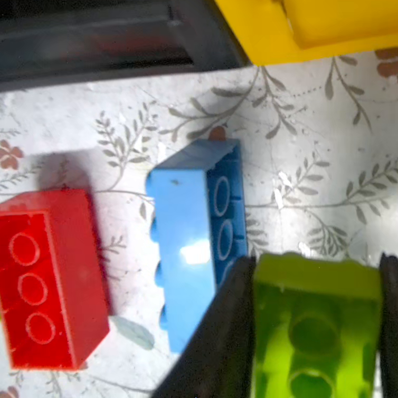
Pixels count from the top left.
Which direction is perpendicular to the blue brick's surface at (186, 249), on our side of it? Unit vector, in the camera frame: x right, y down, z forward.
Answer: (-0.45, 0.32, -0.83)
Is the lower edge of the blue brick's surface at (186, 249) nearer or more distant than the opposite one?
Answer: More distant.
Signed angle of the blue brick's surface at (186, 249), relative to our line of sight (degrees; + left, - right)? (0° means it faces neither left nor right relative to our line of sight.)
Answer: 31
